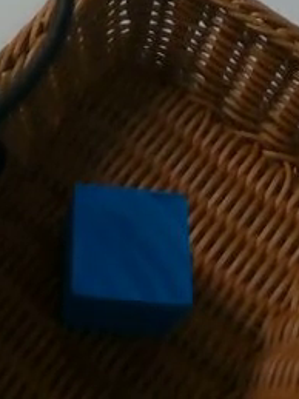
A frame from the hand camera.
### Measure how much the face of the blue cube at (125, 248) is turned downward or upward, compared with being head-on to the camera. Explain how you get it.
Normal (right, down, forward): (0.22, -0.38, -0.90)
Result: 20 degrees upward

